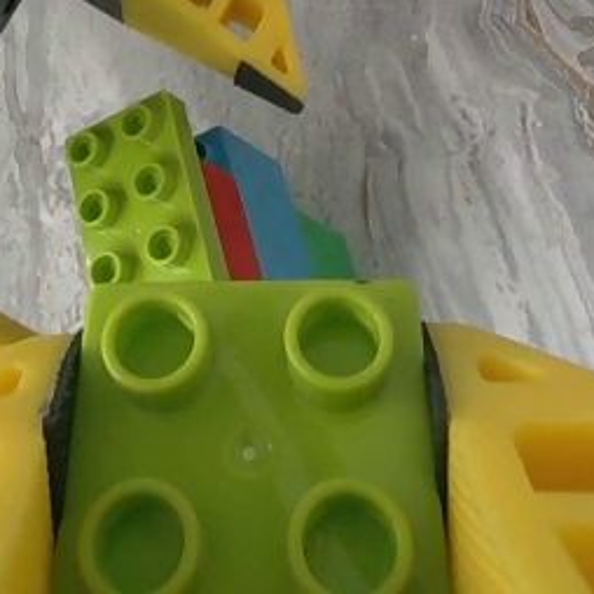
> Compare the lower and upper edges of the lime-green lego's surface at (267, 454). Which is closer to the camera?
Lower.
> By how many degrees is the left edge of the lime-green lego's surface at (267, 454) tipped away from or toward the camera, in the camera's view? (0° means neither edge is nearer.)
3 degrees away.
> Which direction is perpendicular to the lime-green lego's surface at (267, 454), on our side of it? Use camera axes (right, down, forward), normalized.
x=-0.03, y=-0.39, z=-0.92
